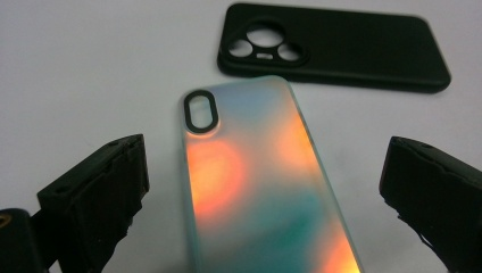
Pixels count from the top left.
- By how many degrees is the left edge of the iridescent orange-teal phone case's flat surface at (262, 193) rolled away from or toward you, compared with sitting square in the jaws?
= 1° toward
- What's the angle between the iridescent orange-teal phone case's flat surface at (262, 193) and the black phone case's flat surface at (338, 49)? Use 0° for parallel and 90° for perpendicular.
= 0°
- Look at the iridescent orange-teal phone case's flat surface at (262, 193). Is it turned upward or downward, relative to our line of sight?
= up
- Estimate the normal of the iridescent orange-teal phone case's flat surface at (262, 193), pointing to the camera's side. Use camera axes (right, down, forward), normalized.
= [0.02, -0.47, -0.88]
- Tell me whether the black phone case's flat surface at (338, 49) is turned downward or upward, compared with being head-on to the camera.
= up
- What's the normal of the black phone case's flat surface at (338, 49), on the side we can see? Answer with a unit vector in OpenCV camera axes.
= [0.02, -0.47, -0.88]
